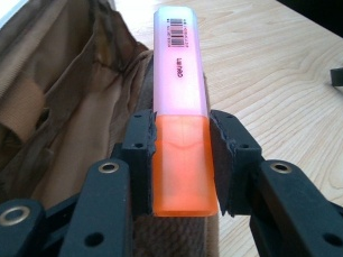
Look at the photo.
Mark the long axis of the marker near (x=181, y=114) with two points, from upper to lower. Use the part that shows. (x=174, y=6) and (x=187, y=216)
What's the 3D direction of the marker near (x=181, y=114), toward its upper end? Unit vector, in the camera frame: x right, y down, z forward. [-0.03, -0.88, 0.47]
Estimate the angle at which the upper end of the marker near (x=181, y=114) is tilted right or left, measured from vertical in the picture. left by 3°
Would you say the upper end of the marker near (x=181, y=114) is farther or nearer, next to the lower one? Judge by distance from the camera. farther
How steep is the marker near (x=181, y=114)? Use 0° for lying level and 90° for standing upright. 12°
